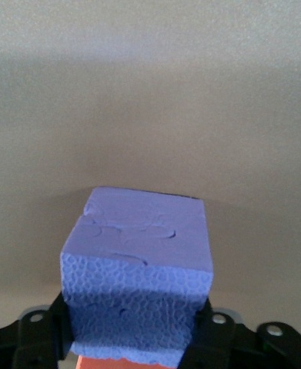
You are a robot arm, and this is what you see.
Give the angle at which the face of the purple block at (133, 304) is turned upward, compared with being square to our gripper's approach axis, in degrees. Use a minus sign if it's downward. -20
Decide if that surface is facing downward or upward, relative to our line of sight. down
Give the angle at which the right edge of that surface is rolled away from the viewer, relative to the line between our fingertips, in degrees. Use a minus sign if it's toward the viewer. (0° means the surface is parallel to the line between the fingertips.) -3
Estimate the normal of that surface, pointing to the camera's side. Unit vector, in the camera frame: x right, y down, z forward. (-0.05, 0.42, -0.91)
